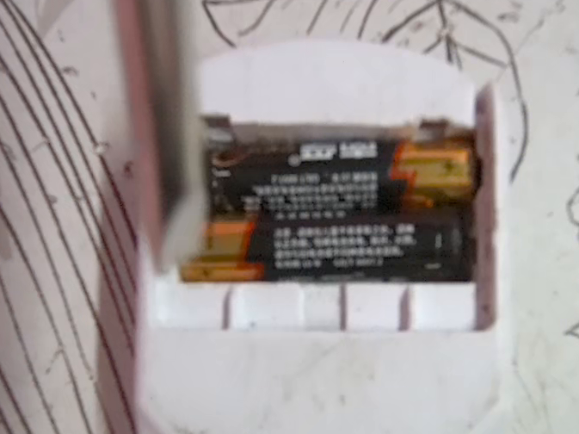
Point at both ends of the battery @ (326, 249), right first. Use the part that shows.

(471, 246) and (180, 253)

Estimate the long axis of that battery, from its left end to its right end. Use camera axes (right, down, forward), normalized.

x=1.00, y=-0.03, z=-0.10

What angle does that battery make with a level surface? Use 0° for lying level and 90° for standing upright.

1 deg.

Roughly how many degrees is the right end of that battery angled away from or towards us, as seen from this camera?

Towards by 2 deg.

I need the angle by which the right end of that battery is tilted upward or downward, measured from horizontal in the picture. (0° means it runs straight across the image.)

Up by 1 deg.

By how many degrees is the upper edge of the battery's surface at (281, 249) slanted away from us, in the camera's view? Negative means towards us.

9

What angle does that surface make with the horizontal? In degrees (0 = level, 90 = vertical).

3 deg.

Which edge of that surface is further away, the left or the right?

Left.

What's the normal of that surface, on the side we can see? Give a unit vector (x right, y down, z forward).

x=-0.13, y=-0.21, z=-0.97

